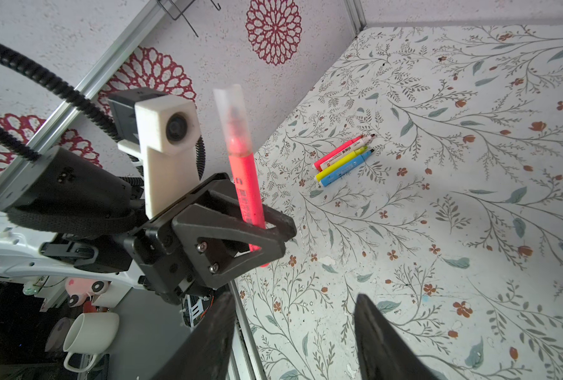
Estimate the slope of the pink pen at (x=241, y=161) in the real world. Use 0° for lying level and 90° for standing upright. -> 53°.
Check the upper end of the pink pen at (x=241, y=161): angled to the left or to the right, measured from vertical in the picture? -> Left.
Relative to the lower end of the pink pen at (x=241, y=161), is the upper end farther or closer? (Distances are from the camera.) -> Closer.
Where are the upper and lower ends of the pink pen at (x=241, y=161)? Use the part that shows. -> (x=227, y=85) and (x=255, y=230)
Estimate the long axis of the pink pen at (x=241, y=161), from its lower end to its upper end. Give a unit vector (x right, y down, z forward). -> (-0.11, -0.86, -0.49)
